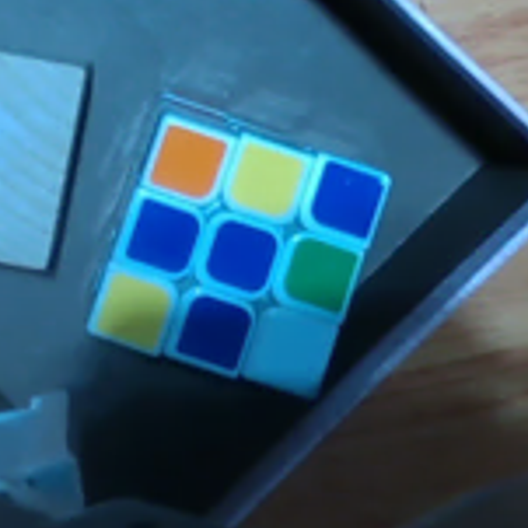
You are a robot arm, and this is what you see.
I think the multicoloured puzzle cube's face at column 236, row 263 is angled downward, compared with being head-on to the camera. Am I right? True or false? true
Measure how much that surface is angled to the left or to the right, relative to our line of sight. to the right by 5 degrees
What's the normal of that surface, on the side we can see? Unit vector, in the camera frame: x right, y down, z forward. [0.10, 0.15, -0.98]
